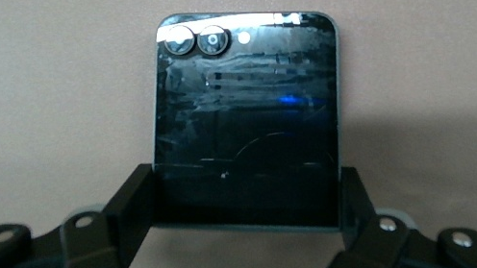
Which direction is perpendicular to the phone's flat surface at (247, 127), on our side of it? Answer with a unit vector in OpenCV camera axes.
[-0.17, 0.09, -0.98]
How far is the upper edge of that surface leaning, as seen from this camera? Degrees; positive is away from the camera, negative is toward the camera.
-5
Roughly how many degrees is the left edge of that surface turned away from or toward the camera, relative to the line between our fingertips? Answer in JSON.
{"direction": "away", "degrees": 5}
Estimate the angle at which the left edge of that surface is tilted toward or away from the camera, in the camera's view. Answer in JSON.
{"direction": "away", "degrees": 8}
